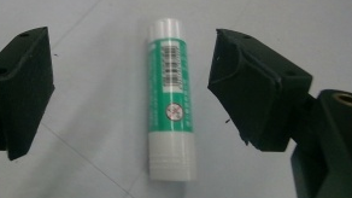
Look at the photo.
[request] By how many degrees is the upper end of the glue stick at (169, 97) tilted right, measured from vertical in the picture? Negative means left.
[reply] -4
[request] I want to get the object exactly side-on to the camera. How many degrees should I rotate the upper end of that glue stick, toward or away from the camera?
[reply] Turn it 9 deg toward the camera.
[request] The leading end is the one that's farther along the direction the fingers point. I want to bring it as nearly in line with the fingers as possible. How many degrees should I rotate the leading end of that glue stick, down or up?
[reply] Turn it 58 deg down.
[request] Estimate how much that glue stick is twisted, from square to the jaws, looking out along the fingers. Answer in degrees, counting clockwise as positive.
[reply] -1
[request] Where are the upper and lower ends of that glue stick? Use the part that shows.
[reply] (164, 18) and (174, 180)
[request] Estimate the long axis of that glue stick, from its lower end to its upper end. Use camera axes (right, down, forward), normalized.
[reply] (-0.06, -0.99, 0.13)
